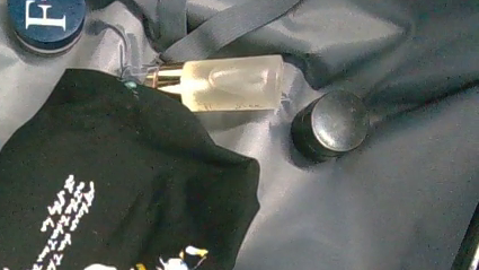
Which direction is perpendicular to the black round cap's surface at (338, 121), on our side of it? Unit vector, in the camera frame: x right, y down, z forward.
(0.28, -0.30, -0.91)
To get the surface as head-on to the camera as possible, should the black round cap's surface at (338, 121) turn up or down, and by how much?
turn it down by 20 degrees
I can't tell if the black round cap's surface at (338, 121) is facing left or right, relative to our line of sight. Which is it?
right
